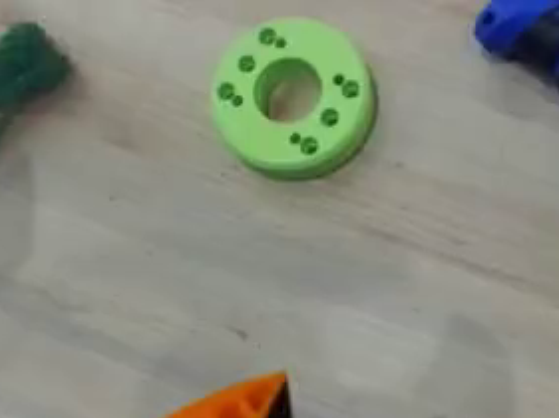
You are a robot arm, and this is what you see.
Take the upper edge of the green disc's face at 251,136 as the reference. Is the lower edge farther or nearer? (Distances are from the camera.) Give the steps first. Normal (right, down, forward): x=-0.29, y=-0.31, z=-0.91
Result: Nearer.
